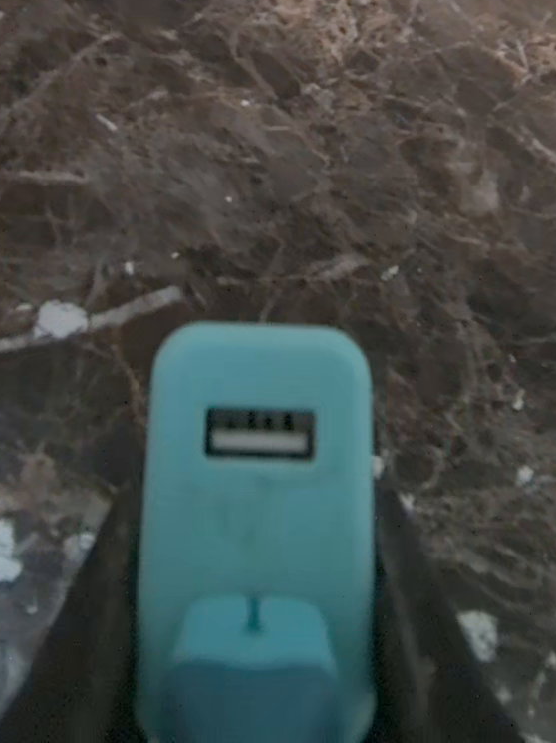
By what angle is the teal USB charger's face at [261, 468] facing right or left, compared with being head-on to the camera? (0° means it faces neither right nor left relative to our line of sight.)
0°
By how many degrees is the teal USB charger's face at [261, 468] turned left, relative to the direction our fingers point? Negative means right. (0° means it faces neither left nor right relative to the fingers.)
0
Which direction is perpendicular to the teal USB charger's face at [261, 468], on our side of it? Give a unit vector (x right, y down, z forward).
[0.03, -0.01, -1.00]
